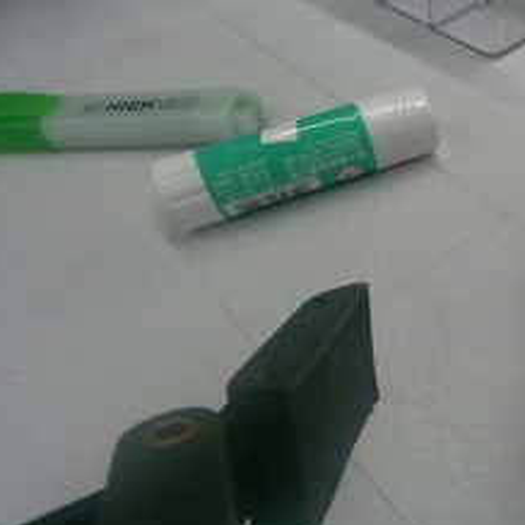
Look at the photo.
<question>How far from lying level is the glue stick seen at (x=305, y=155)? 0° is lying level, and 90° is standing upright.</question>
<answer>1 degree.</answer>
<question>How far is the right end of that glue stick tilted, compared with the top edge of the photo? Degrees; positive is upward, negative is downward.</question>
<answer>18</answer>
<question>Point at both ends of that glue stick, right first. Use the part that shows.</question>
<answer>(x=433, y=114) and (x=162, y=202)</answer>
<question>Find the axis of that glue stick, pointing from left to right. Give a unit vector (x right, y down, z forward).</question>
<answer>(0.92, -0.38, -0.12)</answer>
